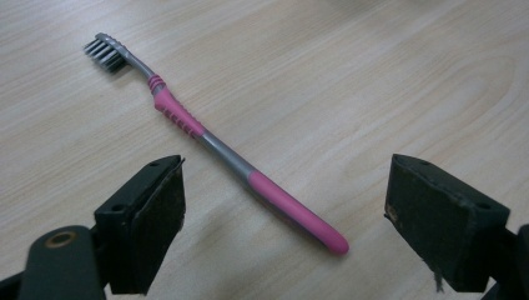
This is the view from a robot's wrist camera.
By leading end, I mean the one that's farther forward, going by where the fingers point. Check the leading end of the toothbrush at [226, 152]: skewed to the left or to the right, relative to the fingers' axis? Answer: Left.
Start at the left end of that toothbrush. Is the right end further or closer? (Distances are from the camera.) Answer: Closer.
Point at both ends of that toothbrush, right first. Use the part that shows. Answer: [344, 256] and [95, 36]
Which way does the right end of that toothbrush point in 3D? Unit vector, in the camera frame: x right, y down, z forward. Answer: x=0.73, y=0.60, z=-0.34
